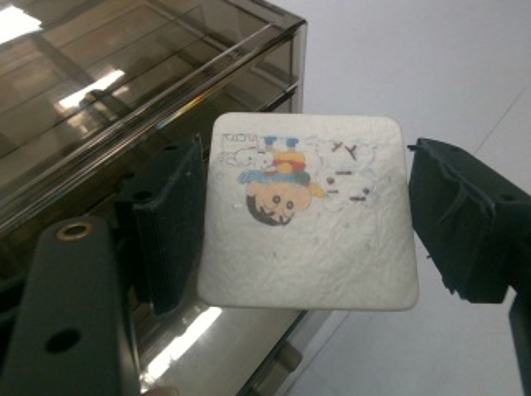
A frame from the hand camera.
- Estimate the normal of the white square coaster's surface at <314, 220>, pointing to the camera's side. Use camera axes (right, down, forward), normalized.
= x=-0.02, y=-0.29, z=-0.96
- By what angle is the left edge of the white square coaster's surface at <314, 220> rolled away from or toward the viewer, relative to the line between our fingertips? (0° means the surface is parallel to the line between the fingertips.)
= 1 degree toward
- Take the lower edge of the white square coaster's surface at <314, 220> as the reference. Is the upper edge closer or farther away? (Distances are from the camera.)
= Farther away
